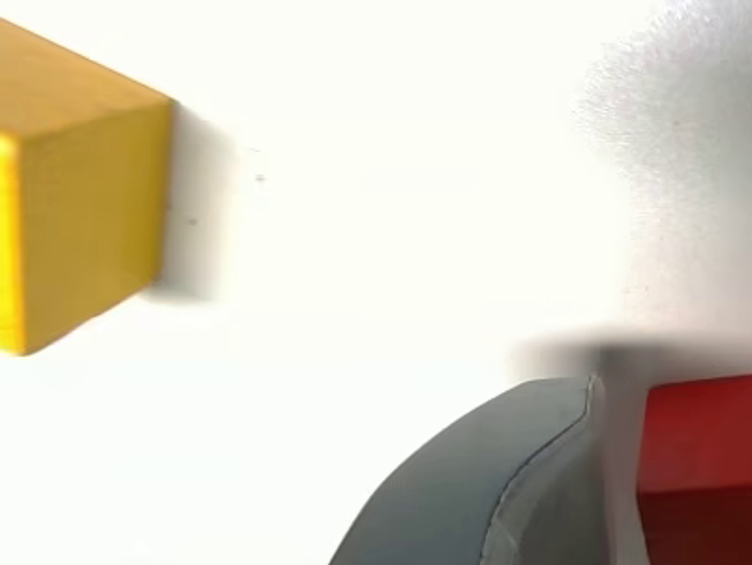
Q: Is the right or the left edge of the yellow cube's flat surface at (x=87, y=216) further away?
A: Right.
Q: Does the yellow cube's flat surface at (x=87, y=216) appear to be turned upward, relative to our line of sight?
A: No.
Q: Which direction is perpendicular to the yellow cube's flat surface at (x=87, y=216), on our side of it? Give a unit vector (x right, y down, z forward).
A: (0.91, 0.36, -0.23)
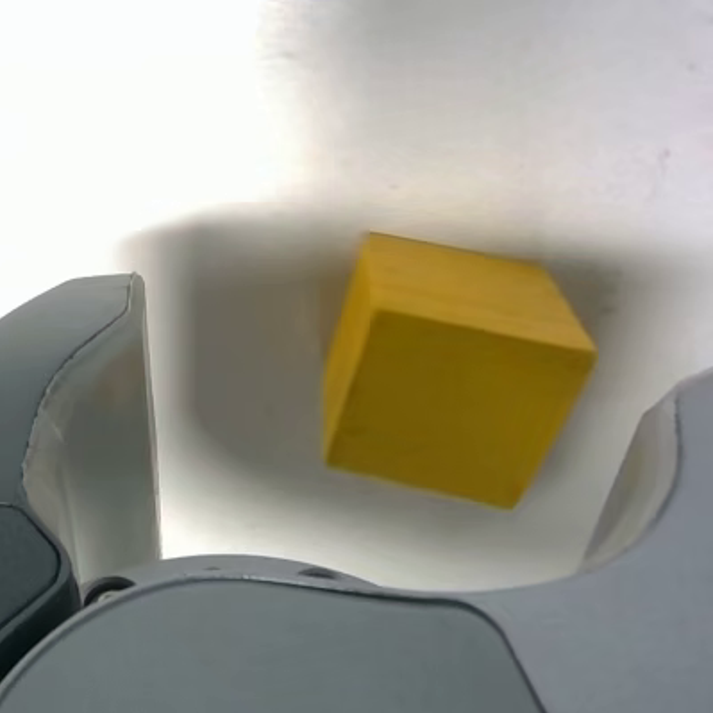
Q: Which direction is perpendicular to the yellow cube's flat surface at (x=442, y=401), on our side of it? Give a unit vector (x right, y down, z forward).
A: (0.04, 0.48, -0.88)
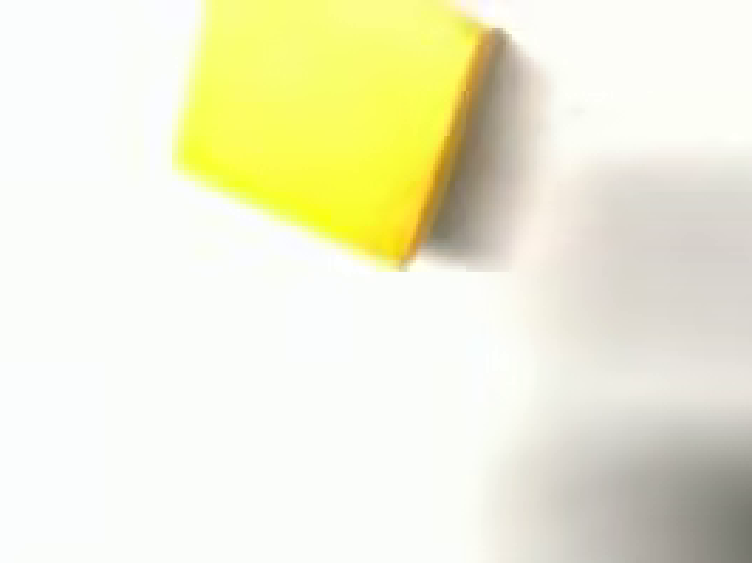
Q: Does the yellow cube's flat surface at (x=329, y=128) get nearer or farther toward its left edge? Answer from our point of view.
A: Farther.
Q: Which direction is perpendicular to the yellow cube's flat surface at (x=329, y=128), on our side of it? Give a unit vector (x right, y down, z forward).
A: (-0.17, 0.20, -0.96)
